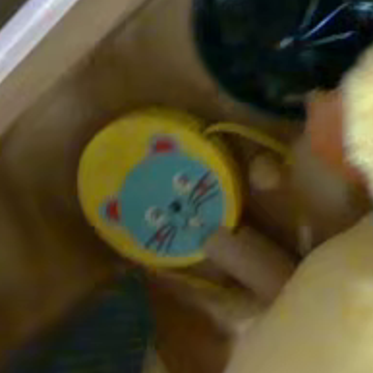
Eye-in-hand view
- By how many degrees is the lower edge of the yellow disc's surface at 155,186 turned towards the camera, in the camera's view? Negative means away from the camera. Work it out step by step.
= Normal (right, down, forward): x=-0.30, y=0.44, z=-0.84
Result: -28
